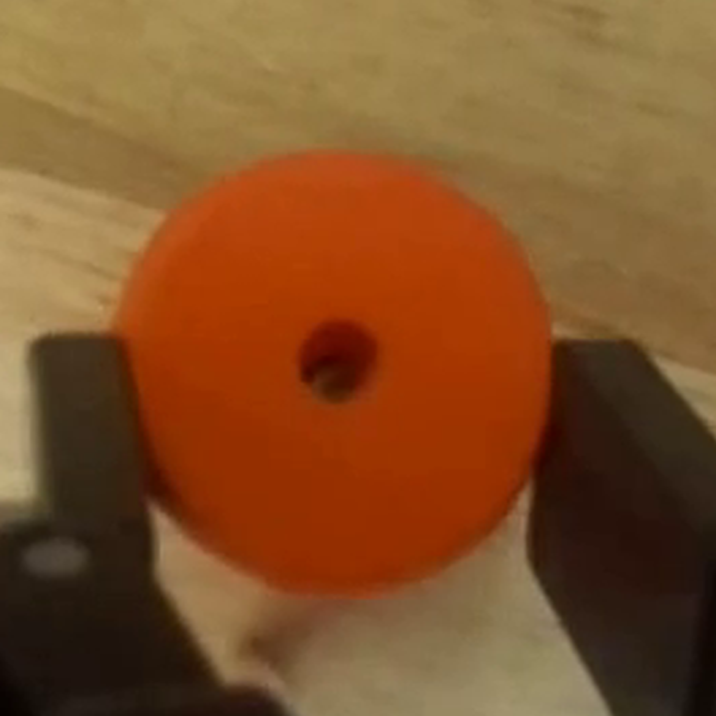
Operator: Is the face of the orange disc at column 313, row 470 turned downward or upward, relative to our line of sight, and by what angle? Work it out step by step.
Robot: Normal (right, down, forward): x=0.15, y=-0.10, z=-0.98
Result: Up by 3°.
